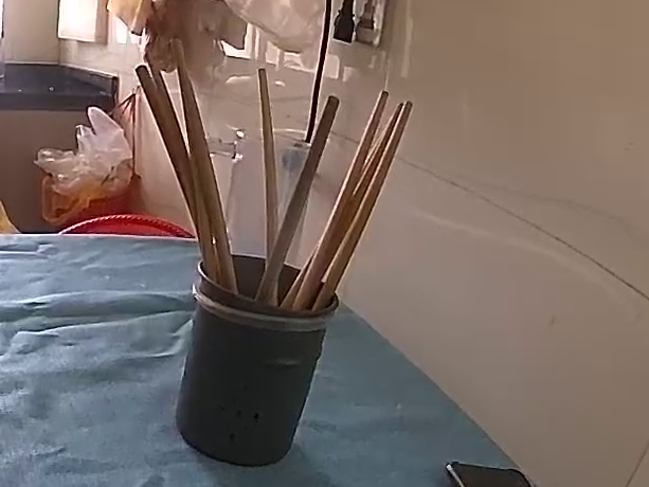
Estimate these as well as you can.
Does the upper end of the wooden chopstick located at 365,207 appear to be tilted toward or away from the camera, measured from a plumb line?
away

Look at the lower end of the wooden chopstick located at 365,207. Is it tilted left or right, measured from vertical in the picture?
left

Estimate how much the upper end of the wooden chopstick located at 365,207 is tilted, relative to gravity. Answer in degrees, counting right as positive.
11

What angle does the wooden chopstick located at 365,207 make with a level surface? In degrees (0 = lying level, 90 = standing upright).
63°

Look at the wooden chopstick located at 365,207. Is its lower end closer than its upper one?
yes

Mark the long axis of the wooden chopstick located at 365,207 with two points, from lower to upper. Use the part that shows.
317,312 and 407,100

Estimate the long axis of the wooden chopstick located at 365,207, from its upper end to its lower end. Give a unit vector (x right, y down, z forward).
(-0.43, 0.88, -0.19)

